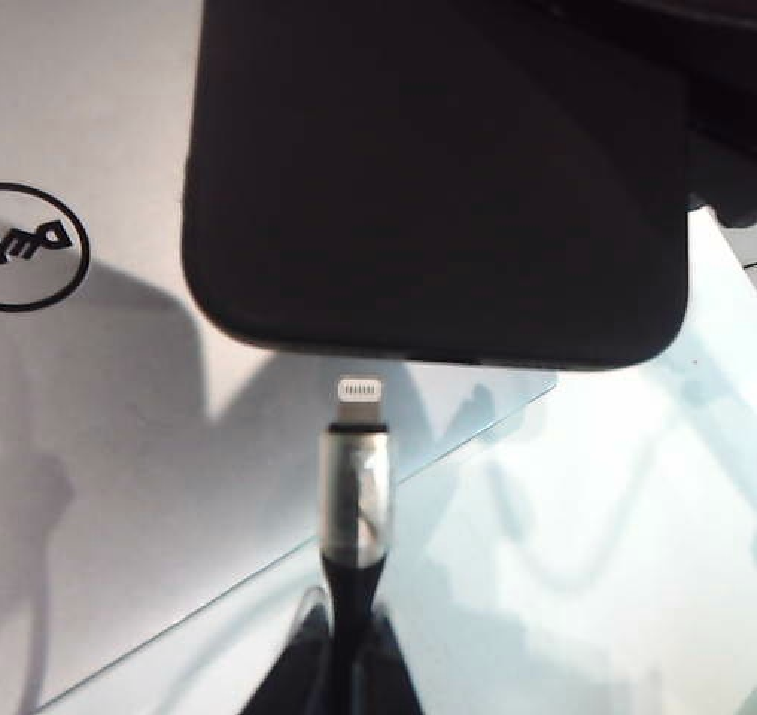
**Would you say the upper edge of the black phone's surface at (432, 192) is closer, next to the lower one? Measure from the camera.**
No

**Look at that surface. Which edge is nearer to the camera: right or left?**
Left

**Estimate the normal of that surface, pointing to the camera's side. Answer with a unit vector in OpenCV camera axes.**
x=0.16, y=-0.09, z=-0.98

